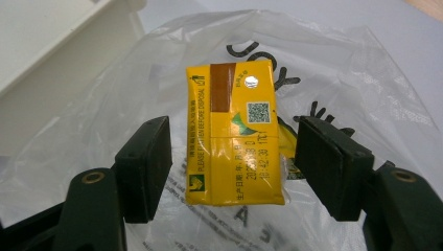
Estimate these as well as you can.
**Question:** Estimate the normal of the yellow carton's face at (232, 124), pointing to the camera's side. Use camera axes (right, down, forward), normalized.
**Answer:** (-0.05, -0.28, -0.96)

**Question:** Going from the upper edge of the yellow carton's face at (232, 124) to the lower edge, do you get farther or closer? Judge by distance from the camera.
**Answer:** closer

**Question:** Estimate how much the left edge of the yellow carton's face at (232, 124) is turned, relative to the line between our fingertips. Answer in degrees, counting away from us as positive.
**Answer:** 3

